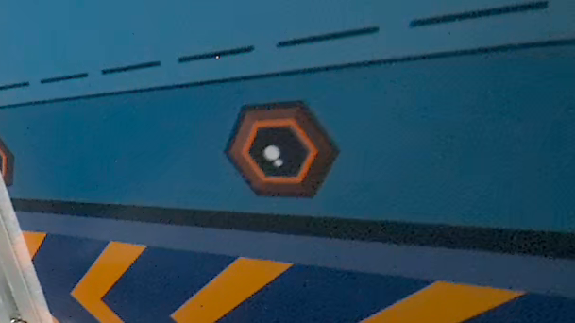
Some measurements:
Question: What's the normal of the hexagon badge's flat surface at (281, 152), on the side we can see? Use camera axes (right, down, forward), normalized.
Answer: x=-0.59, y=0.51, z=-0.63

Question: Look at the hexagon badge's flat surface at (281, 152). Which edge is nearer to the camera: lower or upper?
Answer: upper

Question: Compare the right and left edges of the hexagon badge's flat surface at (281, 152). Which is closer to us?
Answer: right

